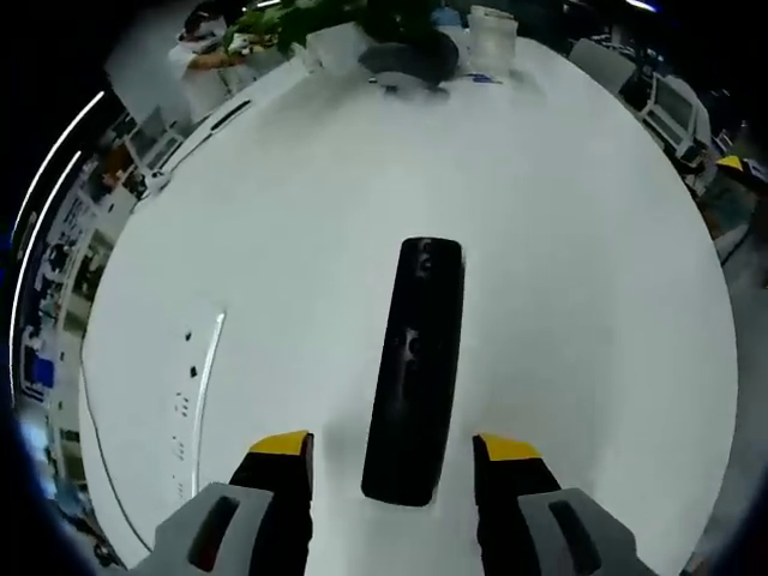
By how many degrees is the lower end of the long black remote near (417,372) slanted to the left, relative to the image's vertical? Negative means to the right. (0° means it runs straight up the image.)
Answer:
7
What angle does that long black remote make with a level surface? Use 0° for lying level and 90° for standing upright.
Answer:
0°.
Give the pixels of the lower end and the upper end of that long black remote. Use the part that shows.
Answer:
(397,504) and (431,237)
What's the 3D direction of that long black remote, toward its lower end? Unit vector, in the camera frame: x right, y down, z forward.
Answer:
(-0.15, 0.91, -0.38)
